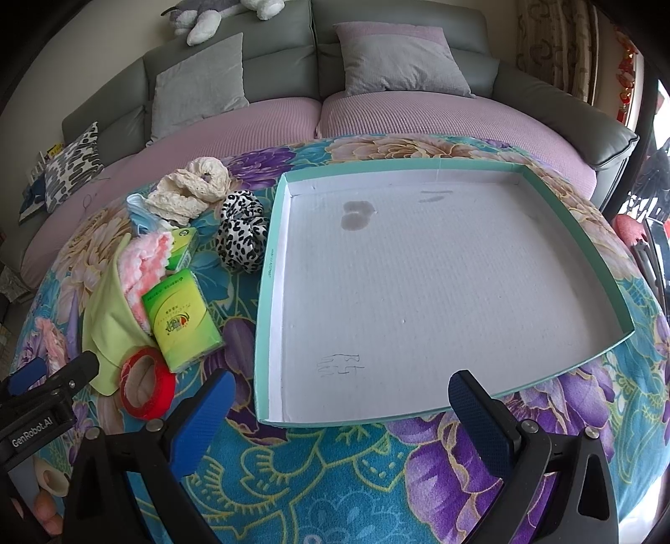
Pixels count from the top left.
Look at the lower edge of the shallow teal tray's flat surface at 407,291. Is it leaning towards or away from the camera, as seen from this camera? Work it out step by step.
Normal (right, down, forward): x=-0.12, y=-0.61, z=-0.78
Result: Towards the camera
